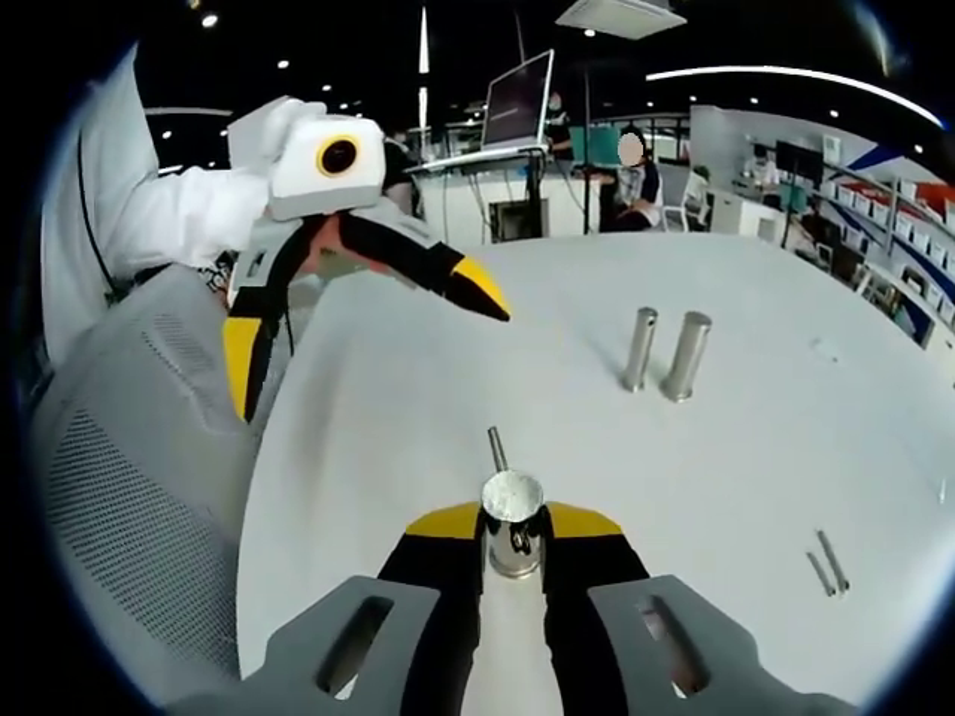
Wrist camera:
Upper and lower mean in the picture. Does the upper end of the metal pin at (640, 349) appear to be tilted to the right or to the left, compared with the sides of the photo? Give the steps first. Ends: upper (648, 307); lower (630, 391)
Result: right
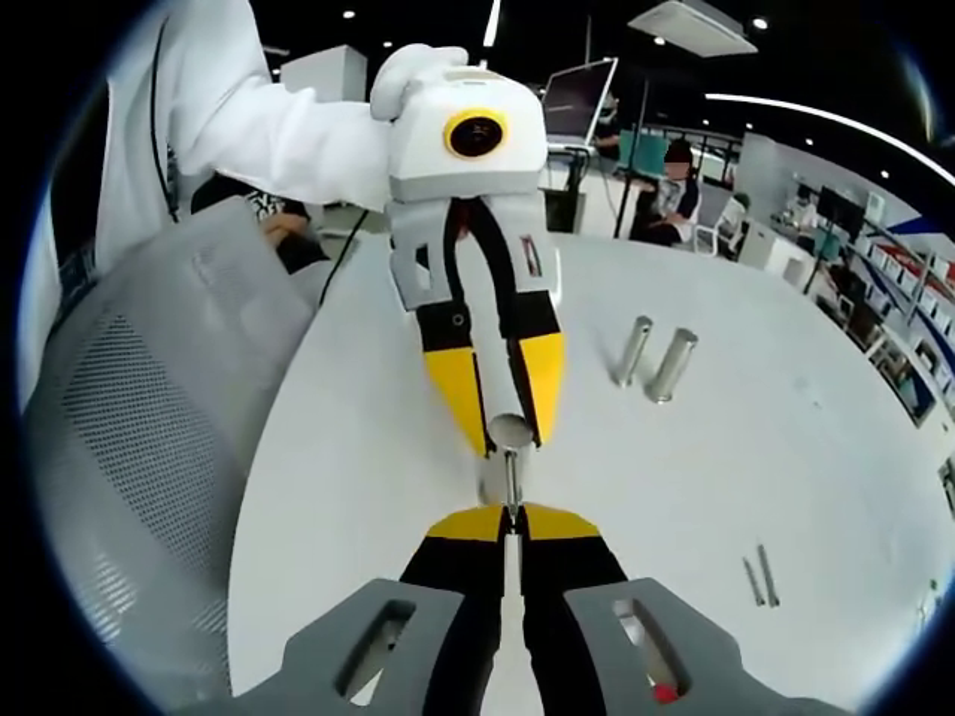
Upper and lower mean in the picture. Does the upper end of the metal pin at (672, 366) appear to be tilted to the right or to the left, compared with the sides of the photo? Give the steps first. Ends: upper (689, 330); lower (654, 401)
Result: right
